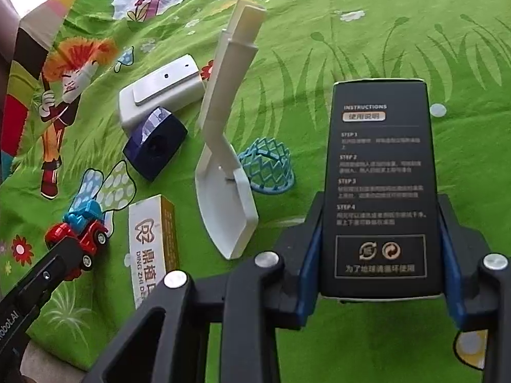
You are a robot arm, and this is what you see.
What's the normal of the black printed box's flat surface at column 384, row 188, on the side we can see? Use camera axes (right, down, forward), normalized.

x=-0.38, y=-0.34, z=-0.86

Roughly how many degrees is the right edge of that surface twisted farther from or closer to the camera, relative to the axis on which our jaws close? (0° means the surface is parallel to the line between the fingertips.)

2 degrees closer

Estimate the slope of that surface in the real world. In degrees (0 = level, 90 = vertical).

7 degrees

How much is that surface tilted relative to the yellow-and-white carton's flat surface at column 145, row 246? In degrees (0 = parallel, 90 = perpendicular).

6 degrees

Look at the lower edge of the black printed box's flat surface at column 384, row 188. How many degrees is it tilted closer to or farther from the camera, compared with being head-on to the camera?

20 degrees closer

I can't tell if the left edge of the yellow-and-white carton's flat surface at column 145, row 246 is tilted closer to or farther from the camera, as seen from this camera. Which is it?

farther

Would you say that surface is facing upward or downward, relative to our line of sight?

up

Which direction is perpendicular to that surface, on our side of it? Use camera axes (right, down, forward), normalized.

x=-0.36, y=-0.44, z=-0.82

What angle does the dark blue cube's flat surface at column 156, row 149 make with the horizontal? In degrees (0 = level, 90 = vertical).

85 degrees

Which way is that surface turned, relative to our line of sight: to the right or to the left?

right

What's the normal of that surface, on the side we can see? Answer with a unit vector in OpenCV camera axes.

x=0.64, y=0.39, z=-0.67

